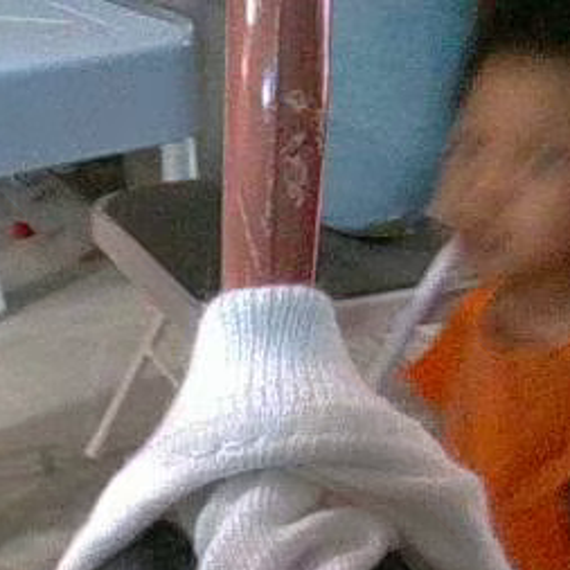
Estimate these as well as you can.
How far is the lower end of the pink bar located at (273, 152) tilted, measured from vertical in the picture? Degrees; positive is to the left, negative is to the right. 2
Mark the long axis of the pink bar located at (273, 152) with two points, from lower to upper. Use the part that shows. (269, 288) and (278, 0)
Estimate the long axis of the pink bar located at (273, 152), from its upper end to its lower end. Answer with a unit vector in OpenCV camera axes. (-0.02, 1.00, 0.06)
